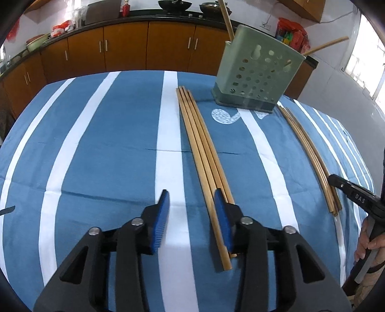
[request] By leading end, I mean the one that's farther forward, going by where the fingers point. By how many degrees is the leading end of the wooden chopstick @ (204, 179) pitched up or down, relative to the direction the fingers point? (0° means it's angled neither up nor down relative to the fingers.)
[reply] up by 41 degrees
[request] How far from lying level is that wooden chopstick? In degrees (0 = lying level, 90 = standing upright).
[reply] 1 degree
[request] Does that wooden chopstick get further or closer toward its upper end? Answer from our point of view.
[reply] further
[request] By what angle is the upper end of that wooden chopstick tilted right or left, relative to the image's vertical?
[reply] left by 14 degrees
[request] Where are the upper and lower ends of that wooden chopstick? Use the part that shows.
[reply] (180, 87) and (226, 270)
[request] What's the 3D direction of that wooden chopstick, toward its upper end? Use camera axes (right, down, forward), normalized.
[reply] x=-0.18, y=-0.82, z=0.55
